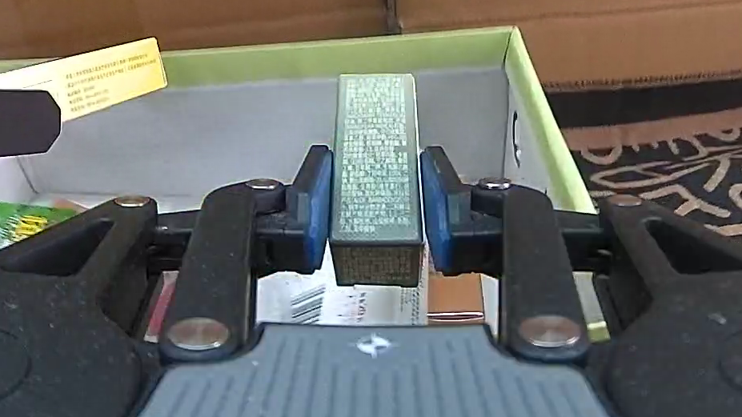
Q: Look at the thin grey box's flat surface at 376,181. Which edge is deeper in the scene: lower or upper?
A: The upper edge
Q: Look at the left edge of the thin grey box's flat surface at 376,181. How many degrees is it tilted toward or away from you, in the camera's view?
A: Away from me by 5 degrees
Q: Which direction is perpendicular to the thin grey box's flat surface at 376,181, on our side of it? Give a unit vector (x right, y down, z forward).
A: (-0.07, -0.59, -0.80)
